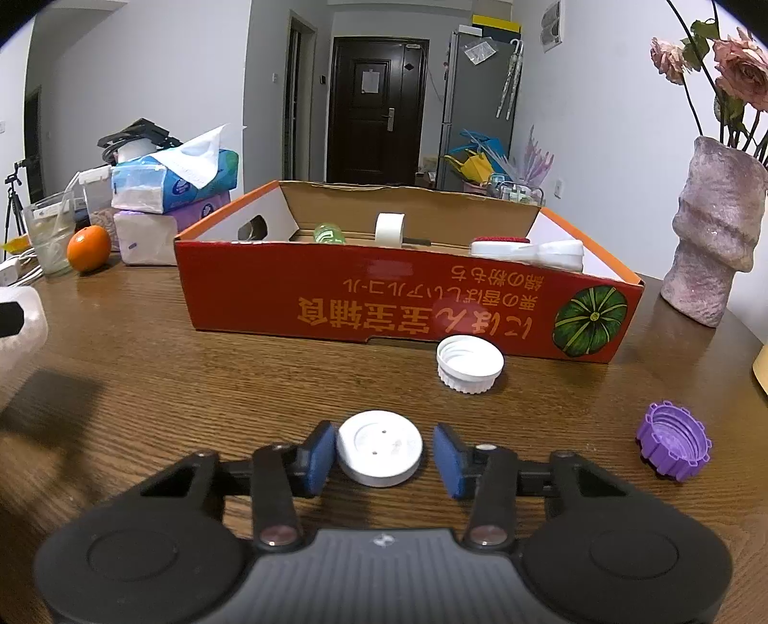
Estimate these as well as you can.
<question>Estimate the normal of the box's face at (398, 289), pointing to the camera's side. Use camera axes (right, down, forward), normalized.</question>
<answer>(-0.05, 0.54, -0.84)</answer>
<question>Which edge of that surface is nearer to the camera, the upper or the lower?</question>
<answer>upper</answer>
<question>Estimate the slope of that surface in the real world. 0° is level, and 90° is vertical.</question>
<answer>87°</answer>
